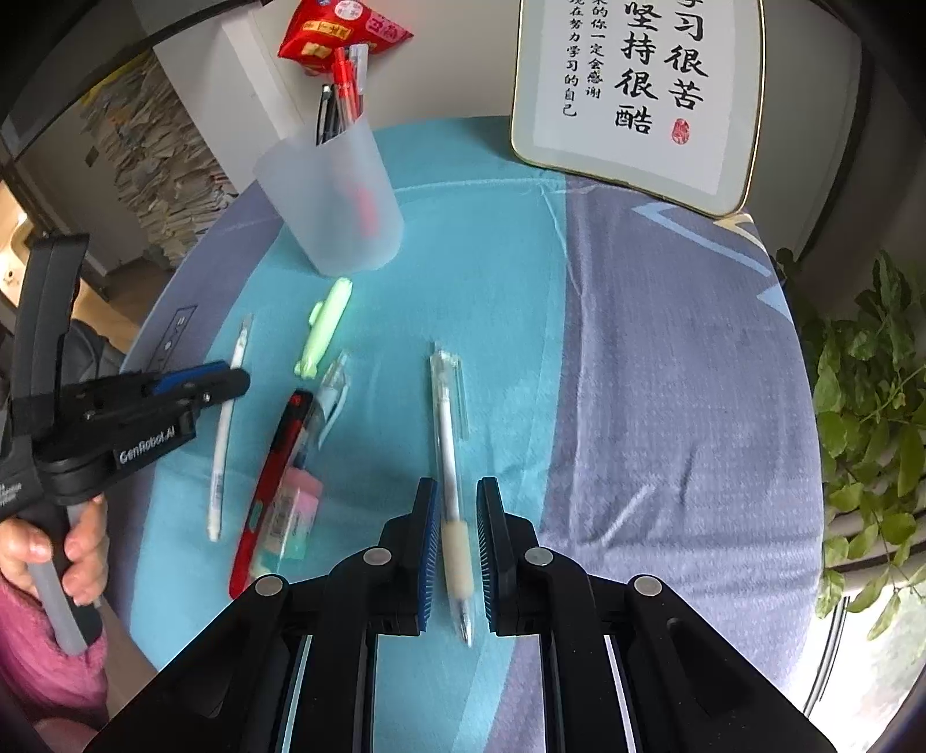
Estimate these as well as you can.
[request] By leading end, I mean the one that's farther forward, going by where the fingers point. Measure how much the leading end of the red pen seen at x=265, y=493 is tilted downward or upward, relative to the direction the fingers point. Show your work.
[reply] Ends: upper x=307, y=391; lower x=232, y=598
Axis, lower to upper (right, down, forward): [0.28, -0.86, 0.44]
Fingers: [-0.01, -0.20, 0.98]
Result: 51 deg up
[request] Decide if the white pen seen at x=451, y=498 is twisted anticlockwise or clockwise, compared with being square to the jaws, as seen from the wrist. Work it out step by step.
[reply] Ends: upper x=438, y=348; lower x=466, y=645
Axis, lower to upper (right, down, forward): [-0.10, -0.84, 0.54]
Fingers: [-0.01, -0.20, 0.98]
Result: anticlockwise
